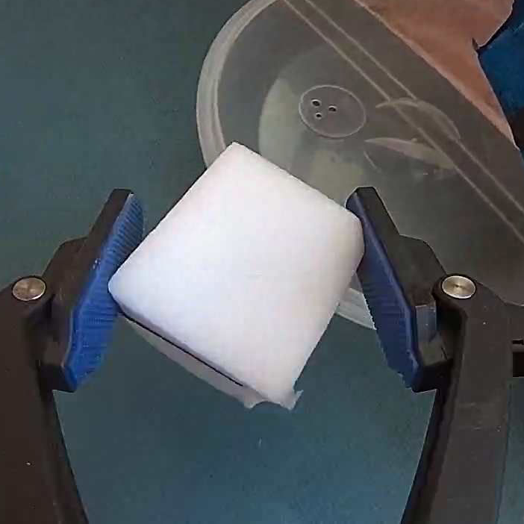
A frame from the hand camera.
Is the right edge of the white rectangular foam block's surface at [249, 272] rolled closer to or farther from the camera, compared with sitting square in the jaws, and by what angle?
9° farther
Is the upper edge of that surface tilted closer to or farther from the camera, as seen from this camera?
farther
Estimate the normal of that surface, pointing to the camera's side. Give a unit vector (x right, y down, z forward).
x=0.19, y=-0.30, z=-0.93
